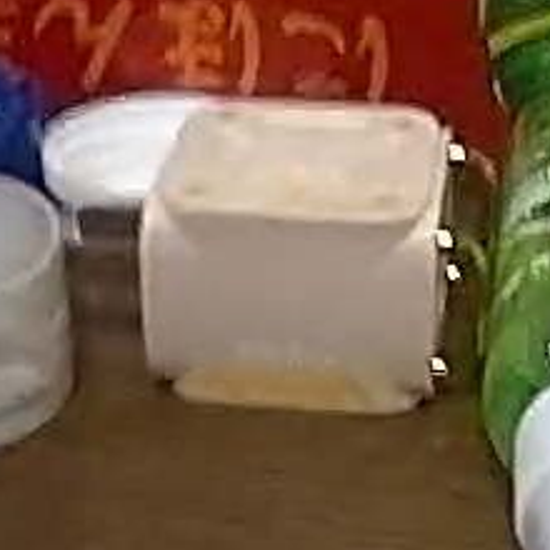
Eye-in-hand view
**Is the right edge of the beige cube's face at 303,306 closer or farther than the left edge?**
Closer

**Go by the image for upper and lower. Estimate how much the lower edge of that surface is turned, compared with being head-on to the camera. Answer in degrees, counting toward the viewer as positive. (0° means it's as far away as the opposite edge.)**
-27

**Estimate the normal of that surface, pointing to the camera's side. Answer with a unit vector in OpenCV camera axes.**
(-0.14, 0.43, -0.89)

